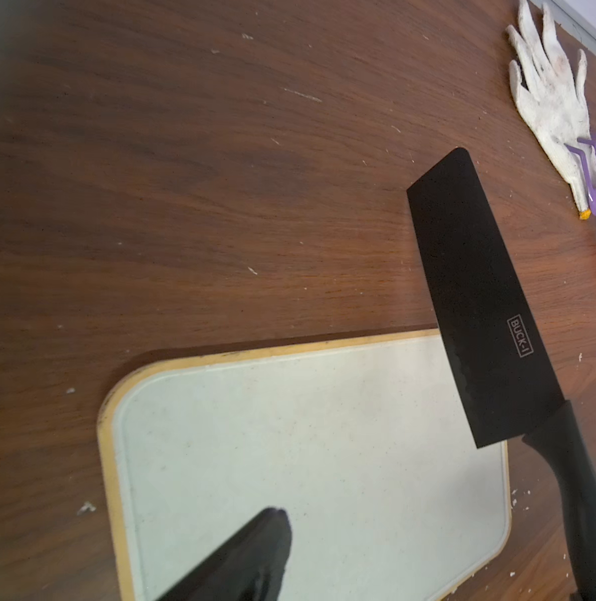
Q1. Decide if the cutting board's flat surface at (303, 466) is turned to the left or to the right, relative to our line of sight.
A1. Right

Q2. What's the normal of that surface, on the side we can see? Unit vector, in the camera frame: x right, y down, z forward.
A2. x=0.26, y=-0.06, z=-0.96

